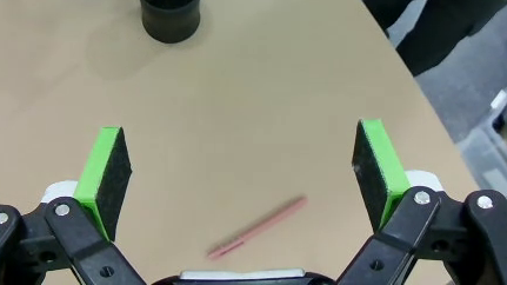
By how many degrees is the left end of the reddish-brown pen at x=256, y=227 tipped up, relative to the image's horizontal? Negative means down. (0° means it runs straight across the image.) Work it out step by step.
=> Ends: left x=207, y=256; right x=304, y=196
Result: -32
